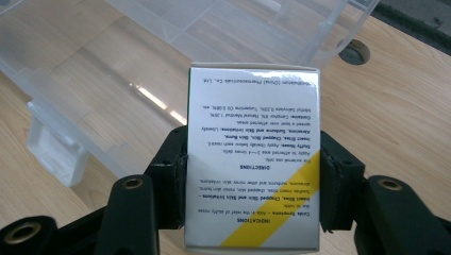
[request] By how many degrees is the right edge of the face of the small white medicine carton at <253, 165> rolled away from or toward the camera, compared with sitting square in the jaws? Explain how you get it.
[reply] Normal (right, down, forward): (-0.01, -0.09, -1.00)
Line between the fingertips: (1.00, 0.01, 0.01)
Result: Toward by 1°.
